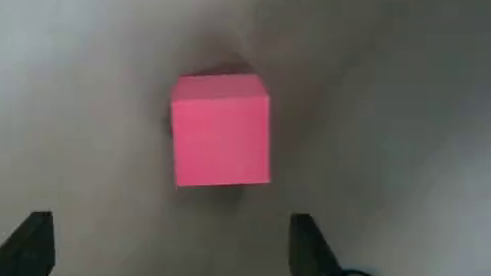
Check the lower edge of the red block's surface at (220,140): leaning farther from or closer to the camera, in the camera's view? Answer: farther
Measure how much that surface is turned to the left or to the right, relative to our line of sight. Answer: 2° right
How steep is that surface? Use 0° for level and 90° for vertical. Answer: 2°
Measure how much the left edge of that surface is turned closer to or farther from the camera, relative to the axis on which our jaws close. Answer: 0°
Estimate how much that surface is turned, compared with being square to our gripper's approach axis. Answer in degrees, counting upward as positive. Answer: -7
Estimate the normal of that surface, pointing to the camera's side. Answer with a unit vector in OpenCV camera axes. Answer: x=0.10, y=0.36, z=-0.93
